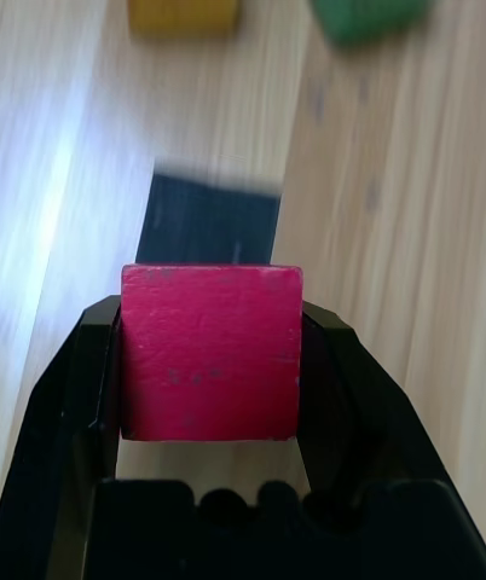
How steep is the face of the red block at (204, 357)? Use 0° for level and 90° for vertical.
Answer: 8 degrees
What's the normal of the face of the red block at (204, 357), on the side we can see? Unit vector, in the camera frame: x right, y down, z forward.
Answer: [0.14, 0.00, -0.99]
